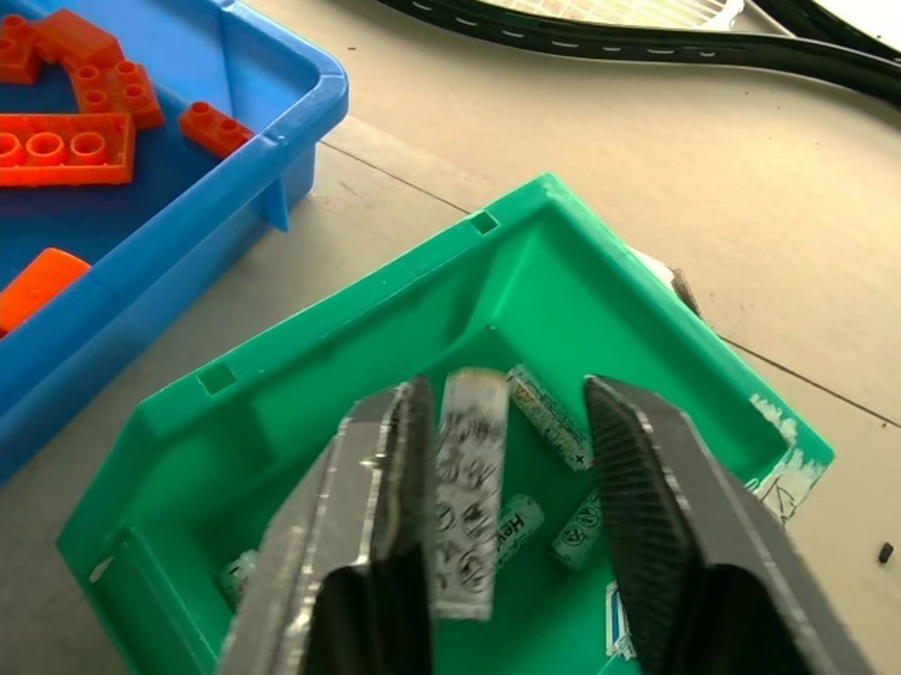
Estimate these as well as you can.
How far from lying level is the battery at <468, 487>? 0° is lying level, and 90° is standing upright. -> 3°.
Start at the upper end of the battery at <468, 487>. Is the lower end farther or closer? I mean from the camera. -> Closer.
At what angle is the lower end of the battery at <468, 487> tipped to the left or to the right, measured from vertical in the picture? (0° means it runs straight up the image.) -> 2° left.
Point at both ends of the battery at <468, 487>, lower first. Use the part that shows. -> <463, 619> and <473, 367>
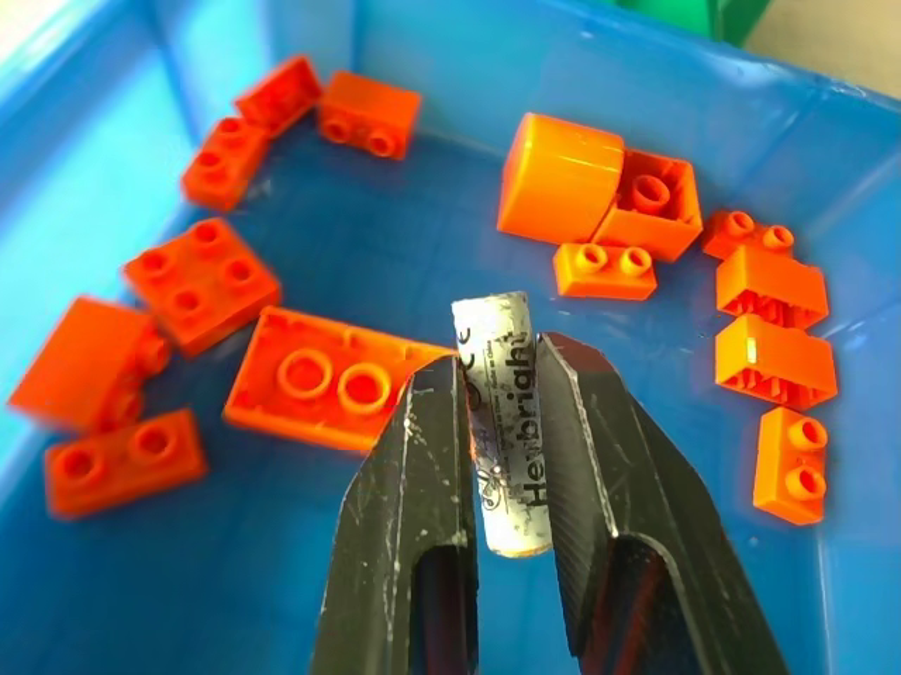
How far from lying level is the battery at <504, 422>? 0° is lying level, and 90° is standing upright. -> 30°.
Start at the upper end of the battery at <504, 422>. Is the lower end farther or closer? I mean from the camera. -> Farther.
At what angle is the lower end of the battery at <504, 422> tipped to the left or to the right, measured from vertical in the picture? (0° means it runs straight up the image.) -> 6° right.
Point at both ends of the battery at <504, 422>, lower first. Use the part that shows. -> <518, 557> and <492, 294>
